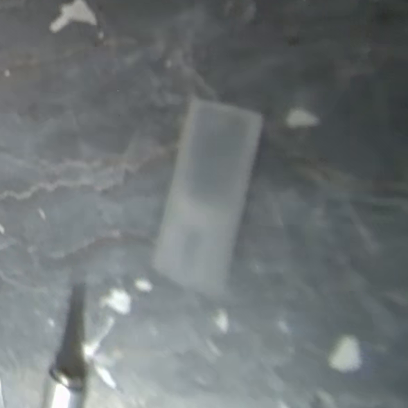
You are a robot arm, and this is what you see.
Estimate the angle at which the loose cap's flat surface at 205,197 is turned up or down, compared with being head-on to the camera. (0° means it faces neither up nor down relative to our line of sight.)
down by 13°
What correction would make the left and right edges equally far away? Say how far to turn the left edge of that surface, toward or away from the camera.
turn it toward the camera by 6°
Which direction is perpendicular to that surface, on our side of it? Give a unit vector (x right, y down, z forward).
[-0.11, 0.22, -0.97]
